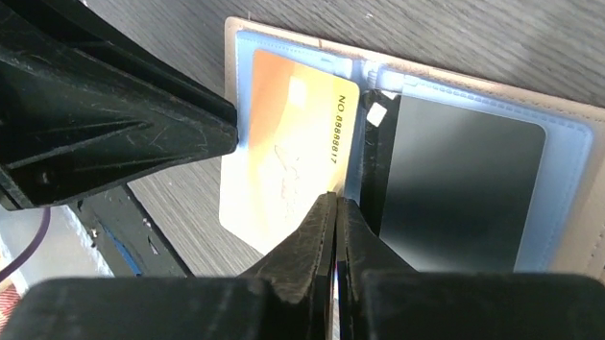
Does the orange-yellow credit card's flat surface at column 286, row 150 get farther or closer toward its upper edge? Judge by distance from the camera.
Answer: Closer
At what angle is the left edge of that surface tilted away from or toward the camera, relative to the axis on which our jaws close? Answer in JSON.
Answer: {"direction": "away", "degrees": 40}
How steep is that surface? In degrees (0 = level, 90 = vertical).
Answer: 1 deg
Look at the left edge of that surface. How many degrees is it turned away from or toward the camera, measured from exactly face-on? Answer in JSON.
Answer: {"direction": "away", "degrees": 49}
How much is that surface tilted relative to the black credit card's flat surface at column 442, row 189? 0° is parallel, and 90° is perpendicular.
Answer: 3 deg
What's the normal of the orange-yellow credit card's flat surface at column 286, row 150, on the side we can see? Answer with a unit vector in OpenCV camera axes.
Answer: x=-0.71, y=0.26, z=-0.65
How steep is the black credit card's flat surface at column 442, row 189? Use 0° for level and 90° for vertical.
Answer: 3 deg
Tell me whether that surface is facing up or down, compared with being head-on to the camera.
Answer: Down
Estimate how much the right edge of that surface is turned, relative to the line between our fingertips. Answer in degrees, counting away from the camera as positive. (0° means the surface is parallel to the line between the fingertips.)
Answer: -38
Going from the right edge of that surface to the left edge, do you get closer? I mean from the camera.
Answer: No
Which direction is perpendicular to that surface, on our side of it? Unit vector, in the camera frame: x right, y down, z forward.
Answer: x=-0.69, y=0.23, z=-0.69
